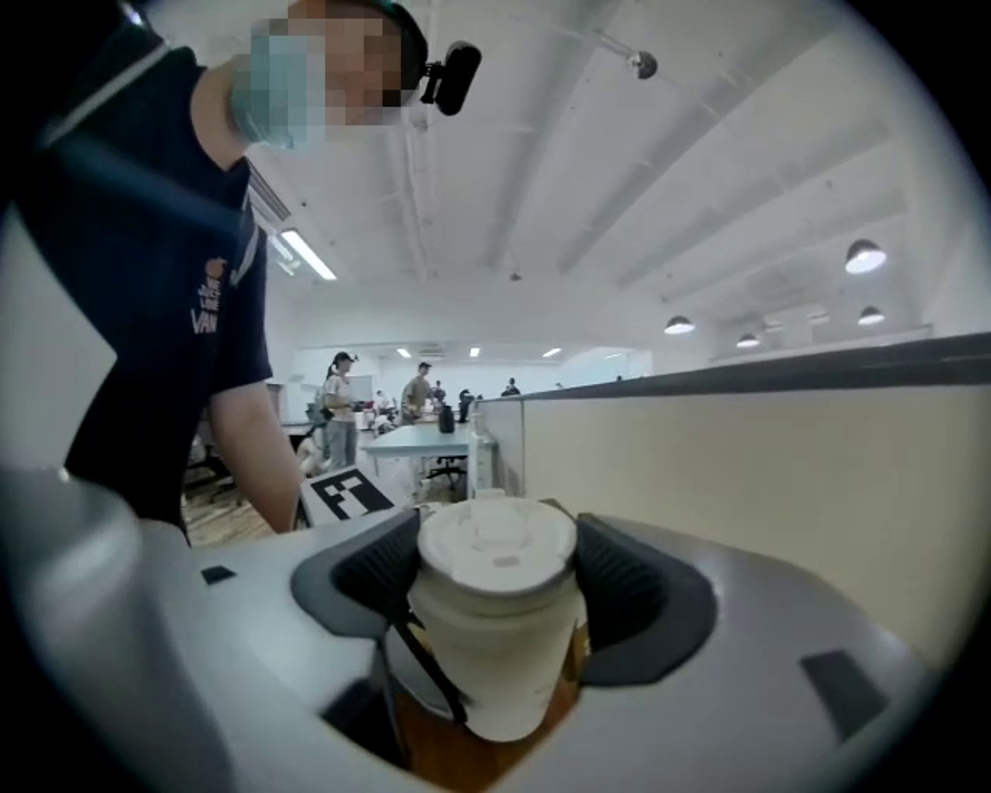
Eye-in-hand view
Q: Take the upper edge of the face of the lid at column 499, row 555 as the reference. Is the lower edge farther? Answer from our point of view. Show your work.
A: Normal (right, down, forward): [-0.01, -0.95, -0.32]
Result: No.
